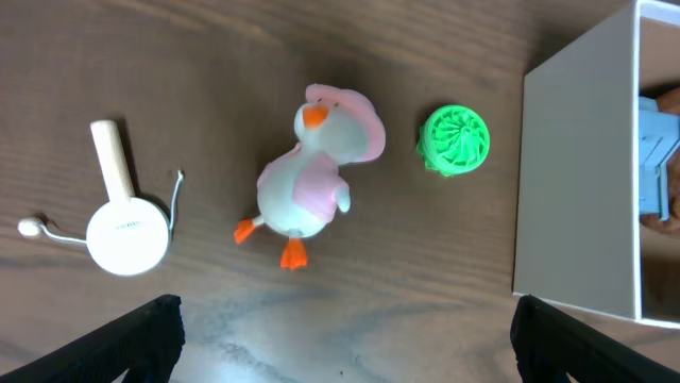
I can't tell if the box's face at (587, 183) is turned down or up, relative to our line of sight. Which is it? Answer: Up.
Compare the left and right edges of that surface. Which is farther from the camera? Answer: Left.
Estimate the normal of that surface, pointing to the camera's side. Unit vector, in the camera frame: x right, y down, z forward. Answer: x=-0.99, y=-0.14, z=-0.07
